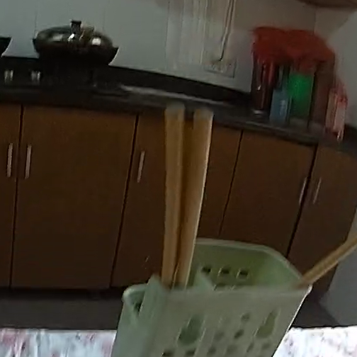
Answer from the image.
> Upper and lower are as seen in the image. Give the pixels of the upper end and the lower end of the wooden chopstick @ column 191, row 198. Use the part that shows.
column 199, row 108 and column 178, row 288
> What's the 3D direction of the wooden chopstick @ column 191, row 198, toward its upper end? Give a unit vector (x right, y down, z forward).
x=0.08, y=-0.77, z=-0.63
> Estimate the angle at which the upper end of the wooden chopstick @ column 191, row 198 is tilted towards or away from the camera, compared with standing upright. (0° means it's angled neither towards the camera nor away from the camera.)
26 degrees towards.
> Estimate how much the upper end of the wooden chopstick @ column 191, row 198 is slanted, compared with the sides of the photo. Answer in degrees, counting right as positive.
7
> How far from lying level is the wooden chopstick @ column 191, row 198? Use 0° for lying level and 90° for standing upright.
64 degrees.
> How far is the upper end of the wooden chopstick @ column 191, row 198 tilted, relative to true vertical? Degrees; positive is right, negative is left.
-5
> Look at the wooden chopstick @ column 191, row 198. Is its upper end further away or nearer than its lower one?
Nearer.
